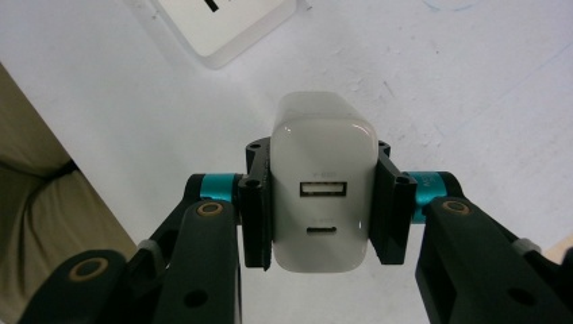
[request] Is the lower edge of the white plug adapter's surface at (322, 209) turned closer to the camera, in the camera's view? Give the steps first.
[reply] Normal (right, down, forward): x=0.00, y=0.29, z=-0.96
Result: no
